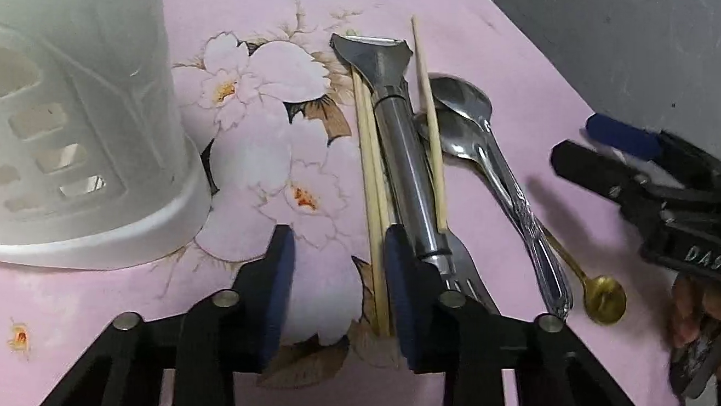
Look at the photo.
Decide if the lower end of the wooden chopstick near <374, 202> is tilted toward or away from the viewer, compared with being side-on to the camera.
Toward

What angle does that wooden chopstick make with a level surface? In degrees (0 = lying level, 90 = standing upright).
1°

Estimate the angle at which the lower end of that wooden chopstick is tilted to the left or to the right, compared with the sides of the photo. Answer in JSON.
{"direction": "right", "degrees": 5}

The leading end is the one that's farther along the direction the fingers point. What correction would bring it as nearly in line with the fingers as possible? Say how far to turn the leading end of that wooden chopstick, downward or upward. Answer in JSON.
{"turn": "down", "degrees": 38}

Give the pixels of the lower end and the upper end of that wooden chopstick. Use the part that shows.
<384, 336> and <361, 68>

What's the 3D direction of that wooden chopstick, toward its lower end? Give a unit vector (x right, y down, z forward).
[0.06, 0.88, -0.47]

